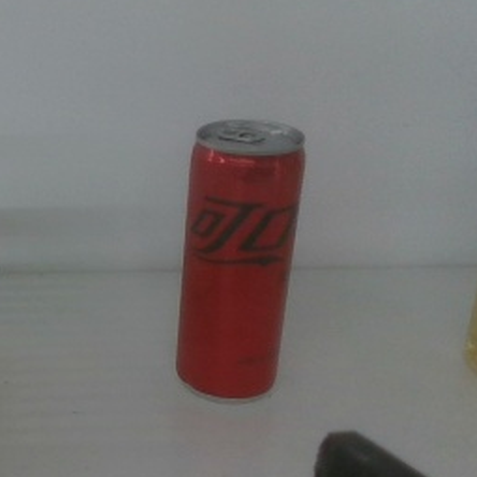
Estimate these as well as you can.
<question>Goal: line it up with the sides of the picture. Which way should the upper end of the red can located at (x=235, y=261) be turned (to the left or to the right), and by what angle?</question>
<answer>Turn it 5° left.</answer>
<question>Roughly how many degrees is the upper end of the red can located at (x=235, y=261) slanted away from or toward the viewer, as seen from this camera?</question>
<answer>29° toward.</answer>
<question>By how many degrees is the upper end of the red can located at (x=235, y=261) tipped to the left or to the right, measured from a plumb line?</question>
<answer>0°.</answer>
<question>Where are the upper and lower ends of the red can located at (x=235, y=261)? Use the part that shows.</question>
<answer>(x=248, y=121) and (x=223, y=398)</answer>
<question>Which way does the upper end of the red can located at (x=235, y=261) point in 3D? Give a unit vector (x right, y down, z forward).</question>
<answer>(0.07, -0.89, -0.44)</answer>
